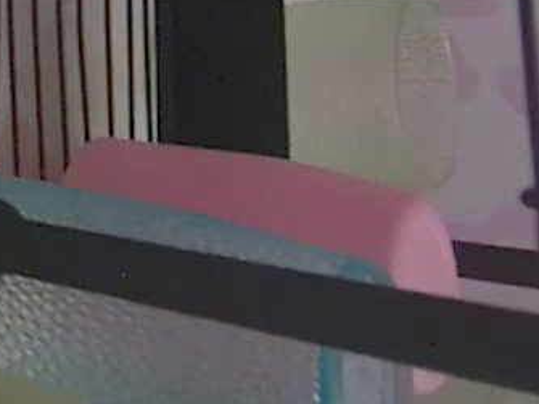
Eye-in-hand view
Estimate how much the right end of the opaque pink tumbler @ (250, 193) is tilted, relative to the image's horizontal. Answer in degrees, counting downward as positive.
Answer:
14
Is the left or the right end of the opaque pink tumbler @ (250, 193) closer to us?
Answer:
The right end.
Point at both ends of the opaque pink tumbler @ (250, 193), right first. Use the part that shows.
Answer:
(466, 246) and (69, 149)
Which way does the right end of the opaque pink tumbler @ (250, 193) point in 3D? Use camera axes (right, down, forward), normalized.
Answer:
[0.90, 0.18, -0.40]
